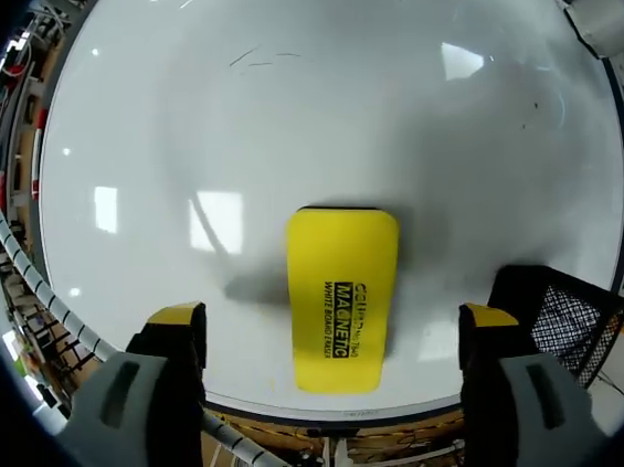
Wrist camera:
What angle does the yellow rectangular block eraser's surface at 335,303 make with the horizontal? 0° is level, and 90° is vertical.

3 deg

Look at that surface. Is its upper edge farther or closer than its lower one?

closer

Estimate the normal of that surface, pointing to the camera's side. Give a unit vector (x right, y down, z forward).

(-0.11, 0.15, -0.98)

